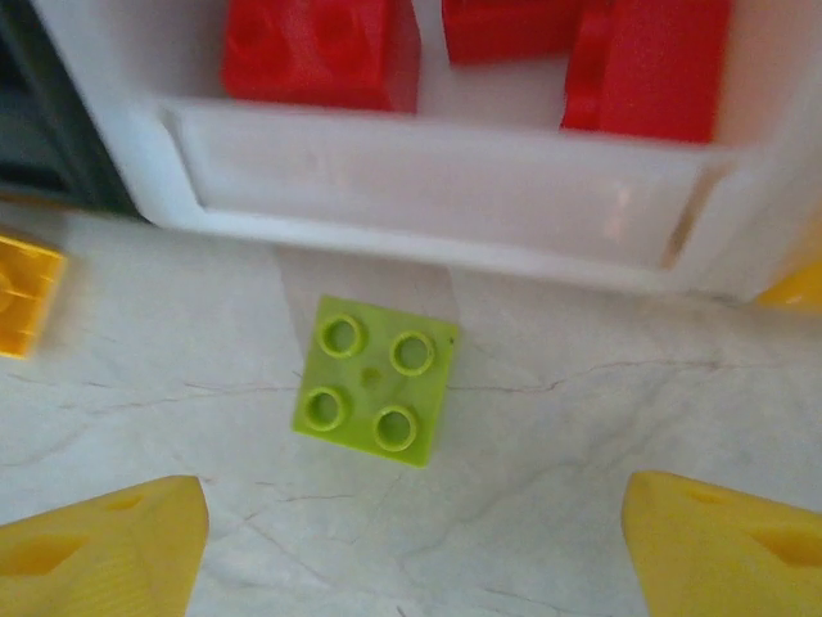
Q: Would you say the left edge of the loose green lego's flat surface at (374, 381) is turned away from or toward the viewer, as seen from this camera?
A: Away
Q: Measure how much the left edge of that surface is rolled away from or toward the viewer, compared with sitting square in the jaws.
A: Away by 10 degrees
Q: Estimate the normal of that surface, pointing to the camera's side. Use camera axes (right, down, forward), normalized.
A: (-0.18, -0.08, -0.98)
